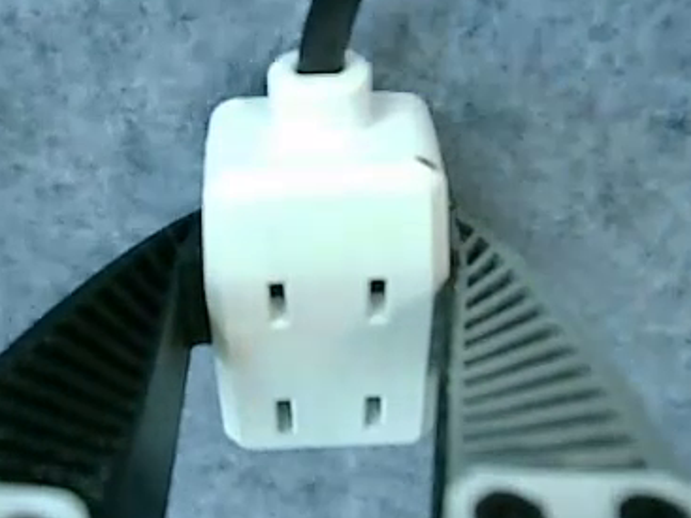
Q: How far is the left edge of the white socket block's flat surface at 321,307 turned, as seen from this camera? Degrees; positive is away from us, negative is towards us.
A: -1
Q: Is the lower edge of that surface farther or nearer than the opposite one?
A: farther
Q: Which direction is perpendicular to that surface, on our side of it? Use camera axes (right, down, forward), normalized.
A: (0.04, 0.60, -0.80)
